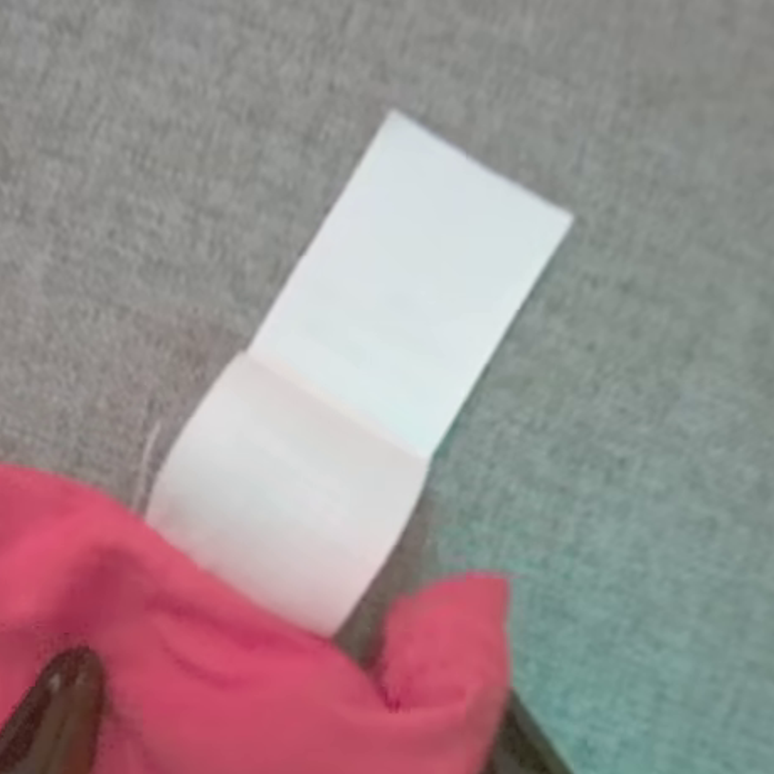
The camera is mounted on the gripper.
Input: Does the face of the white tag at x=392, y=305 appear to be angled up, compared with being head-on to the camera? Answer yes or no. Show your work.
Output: Normal (right, down, forward): x=0.20, y=-0.27, z=-0.94
Result: yes
